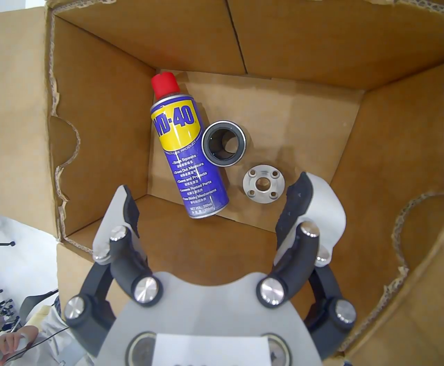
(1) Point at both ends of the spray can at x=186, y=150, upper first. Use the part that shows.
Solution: x=161, y=72 and x=207, y=216
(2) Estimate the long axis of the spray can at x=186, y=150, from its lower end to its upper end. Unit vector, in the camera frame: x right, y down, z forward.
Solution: [-0.27, -0.94, -0.23]
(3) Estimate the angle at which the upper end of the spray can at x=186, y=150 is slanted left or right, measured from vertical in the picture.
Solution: 18° left
